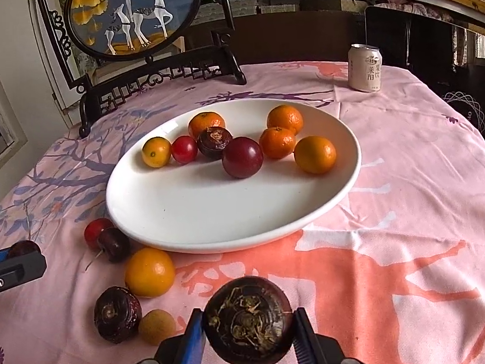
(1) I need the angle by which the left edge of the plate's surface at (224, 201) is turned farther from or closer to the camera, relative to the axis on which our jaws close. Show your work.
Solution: Normal (right, down, forward): [-0.16, -0.78, -0.61]
Line between the fingertips: [1.00, 0.00, -0.03]
Result: 8° farther from the camera
